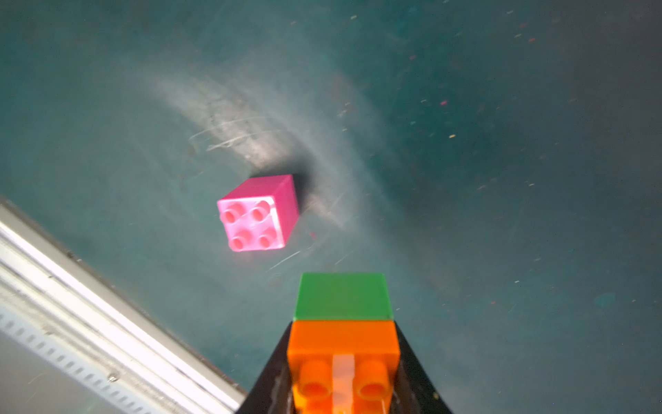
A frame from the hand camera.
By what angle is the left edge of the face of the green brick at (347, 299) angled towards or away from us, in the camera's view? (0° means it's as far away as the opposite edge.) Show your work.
Normal (right, down, forward): x=0.05, y=-0.80, z=-0.60
Result: Towards by 7°.
